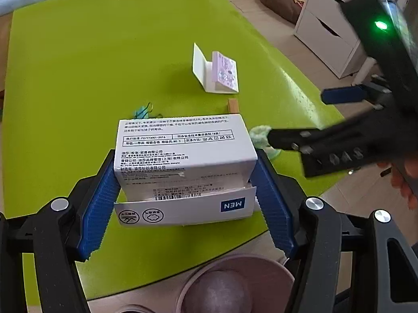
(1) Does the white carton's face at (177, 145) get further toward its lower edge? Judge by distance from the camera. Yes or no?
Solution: No
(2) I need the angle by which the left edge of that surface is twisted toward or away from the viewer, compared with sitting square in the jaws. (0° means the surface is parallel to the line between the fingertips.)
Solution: Toward by 1 deg
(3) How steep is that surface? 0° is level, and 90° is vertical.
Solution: 9 deg
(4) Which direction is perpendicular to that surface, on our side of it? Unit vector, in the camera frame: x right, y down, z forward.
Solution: x=0.09, y=-0.58, z=-0.81
